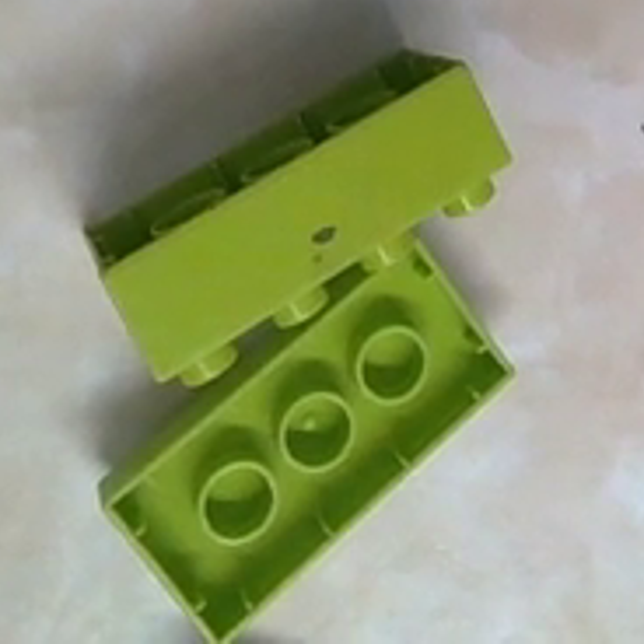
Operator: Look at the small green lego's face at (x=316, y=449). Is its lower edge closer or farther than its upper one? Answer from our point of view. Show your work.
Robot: Normal (right, down, forward): [0.18, 0.17, -0.97]
Result: farther
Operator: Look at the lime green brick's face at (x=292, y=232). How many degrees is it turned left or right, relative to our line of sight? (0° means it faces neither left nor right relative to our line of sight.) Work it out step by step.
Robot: Normal (right, down, forward): [0.24, 0.24, -0.94]
Result: right by 13 deg
